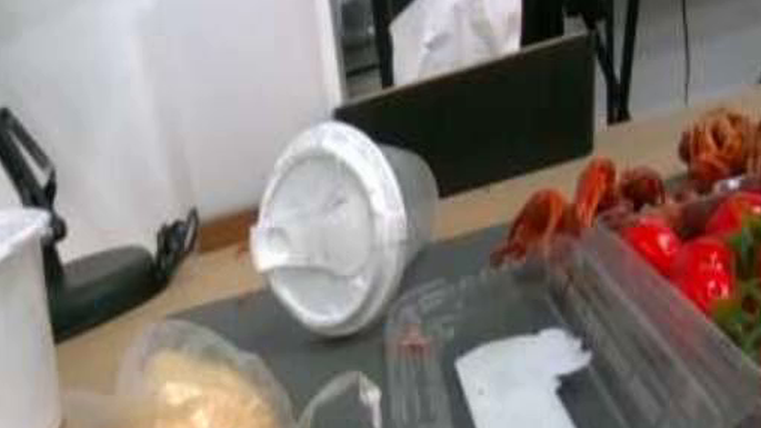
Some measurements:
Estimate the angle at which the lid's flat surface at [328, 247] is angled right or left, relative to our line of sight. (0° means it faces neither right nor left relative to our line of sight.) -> 23 degrees left.
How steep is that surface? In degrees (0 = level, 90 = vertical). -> 82 degrees.
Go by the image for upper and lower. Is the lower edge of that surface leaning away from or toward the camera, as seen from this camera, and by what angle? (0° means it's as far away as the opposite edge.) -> 8 degrees away.
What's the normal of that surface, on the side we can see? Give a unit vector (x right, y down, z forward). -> (-0.33, 0.09, -0.94)
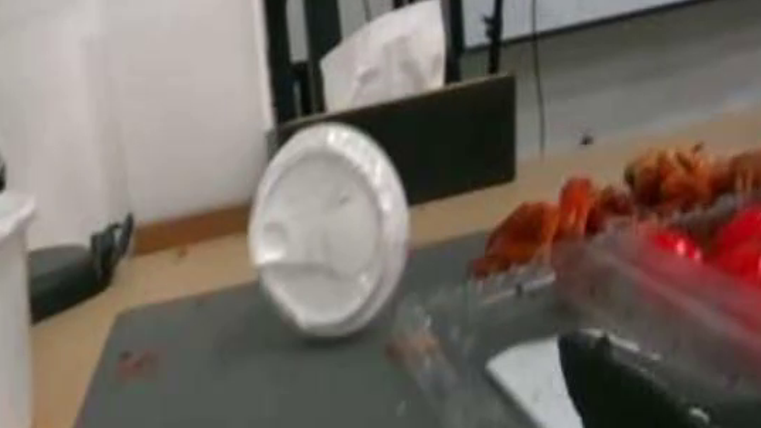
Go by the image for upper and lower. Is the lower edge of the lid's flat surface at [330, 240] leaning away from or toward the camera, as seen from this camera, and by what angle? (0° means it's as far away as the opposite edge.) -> 4 degrees away.
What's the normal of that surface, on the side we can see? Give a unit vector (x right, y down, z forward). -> (-0.17, 0.03, -0.99)
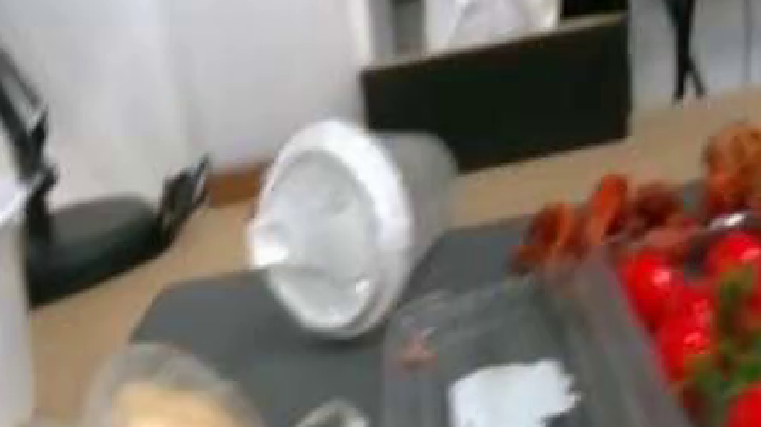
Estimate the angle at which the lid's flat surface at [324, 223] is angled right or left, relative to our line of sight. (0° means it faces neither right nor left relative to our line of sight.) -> 29 degrees left.
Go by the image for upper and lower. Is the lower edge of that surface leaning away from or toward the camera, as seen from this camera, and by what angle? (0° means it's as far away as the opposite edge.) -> 6 degrees away.
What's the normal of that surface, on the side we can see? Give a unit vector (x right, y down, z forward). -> (-0.43, 0.08, -0.90)
